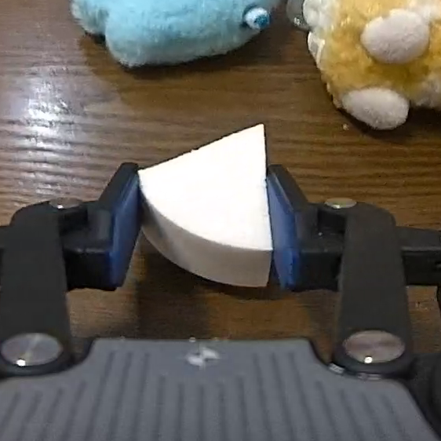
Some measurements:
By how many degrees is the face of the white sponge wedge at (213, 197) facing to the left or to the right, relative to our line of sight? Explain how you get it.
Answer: Normal (right, down, forward): [0.04, -0.57, -0.82]
Result: 2° to the right
